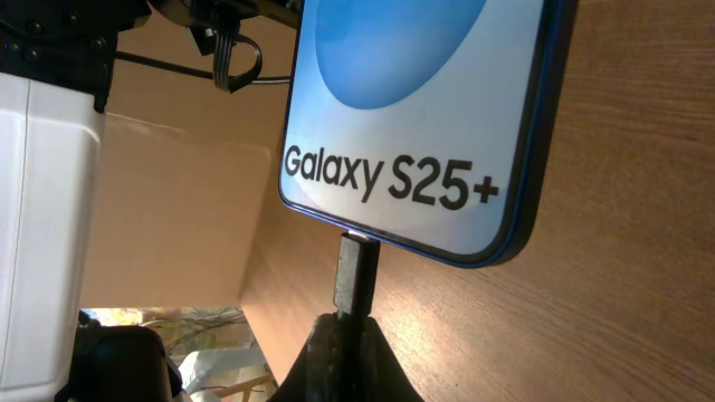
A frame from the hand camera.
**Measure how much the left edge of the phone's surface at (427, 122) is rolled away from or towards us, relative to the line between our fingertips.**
away by 42°

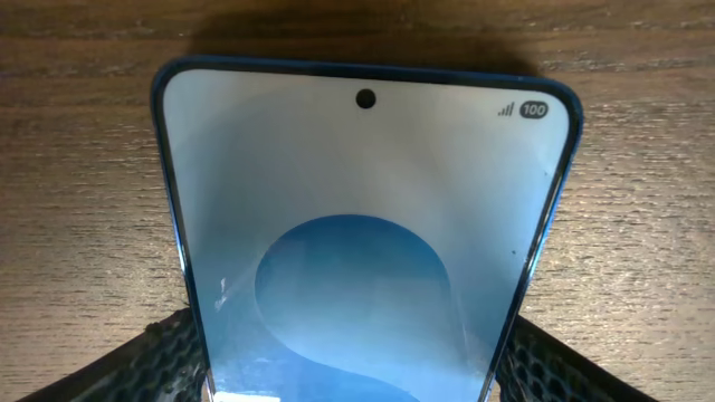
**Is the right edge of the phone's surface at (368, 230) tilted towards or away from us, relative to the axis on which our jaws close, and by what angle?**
towards by 3°

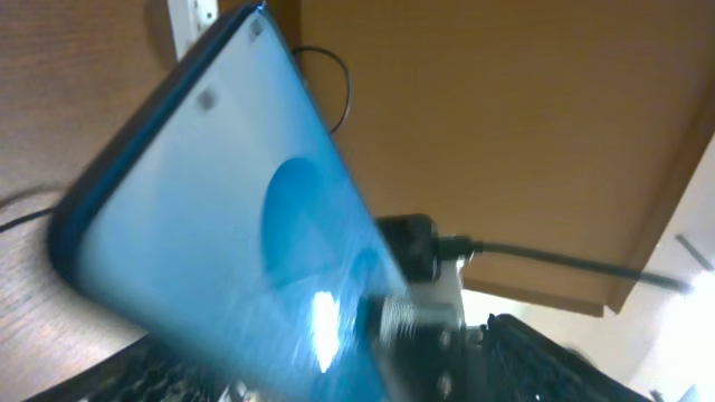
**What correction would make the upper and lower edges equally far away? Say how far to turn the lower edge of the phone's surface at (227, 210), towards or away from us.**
turn it away from us by 6°

